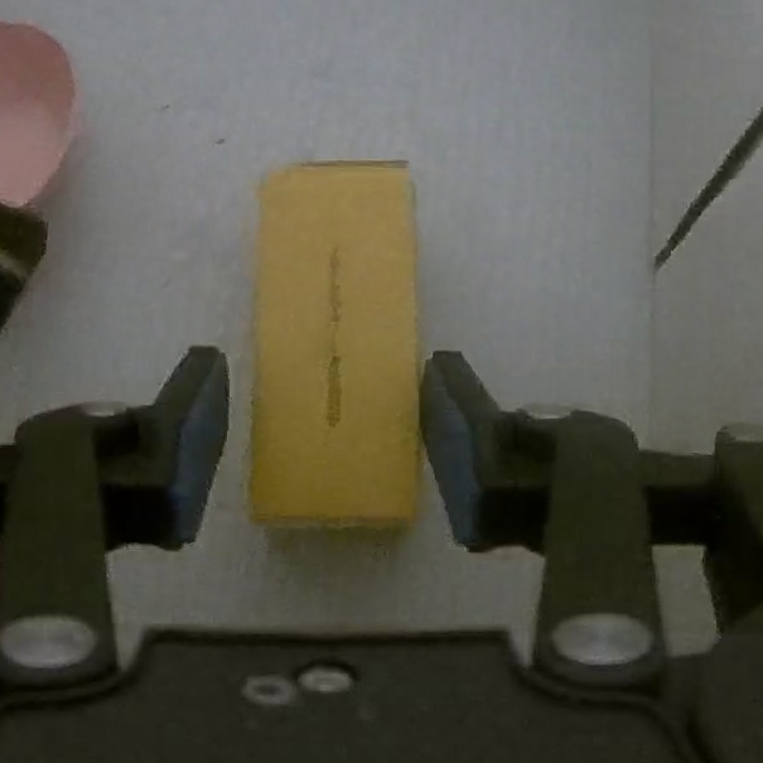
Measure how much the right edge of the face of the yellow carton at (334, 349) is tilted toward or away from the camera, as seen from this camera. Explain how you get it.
Normal (right, down, forward): (-0.04, -0.26, -0.97)
Result: 5° toward

